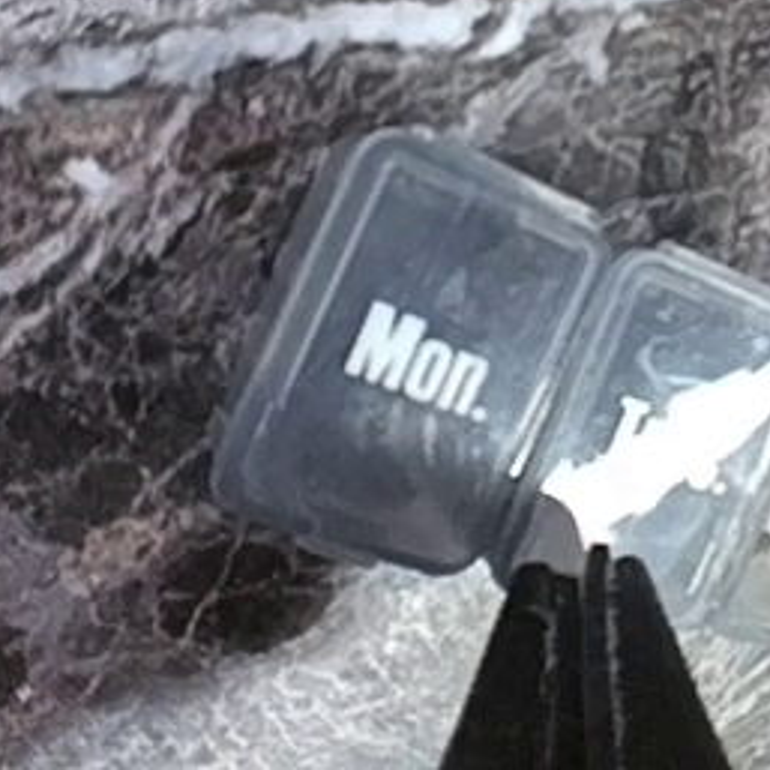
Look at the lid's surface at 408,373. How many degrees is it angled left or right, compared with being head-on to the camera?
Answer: 17 deg right.
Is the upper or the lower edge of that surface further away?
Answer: Lower.
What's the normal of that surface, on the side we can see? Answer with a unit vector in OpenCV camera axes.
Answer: [0.27, 0.24, -0.93]
